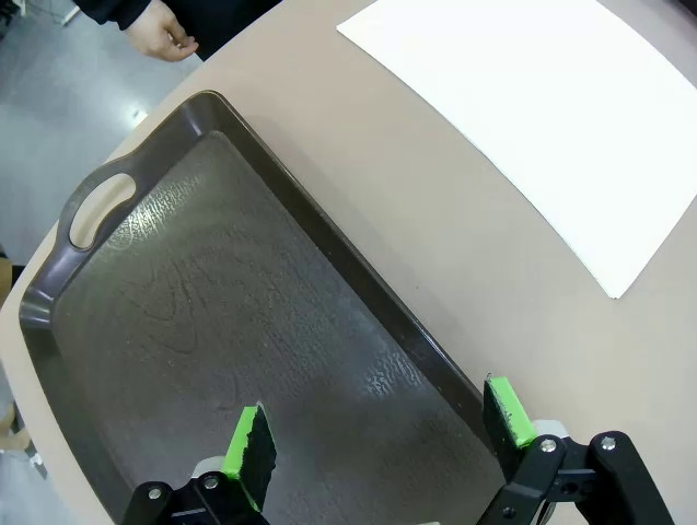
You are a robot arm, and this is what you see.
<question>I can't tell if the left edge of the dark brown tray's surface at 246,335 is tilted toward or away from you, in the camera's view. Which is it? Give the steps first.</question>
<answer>Normal (right, down, forward): [-0.17, -0.16, -0.97]
Result: Away.</answer>
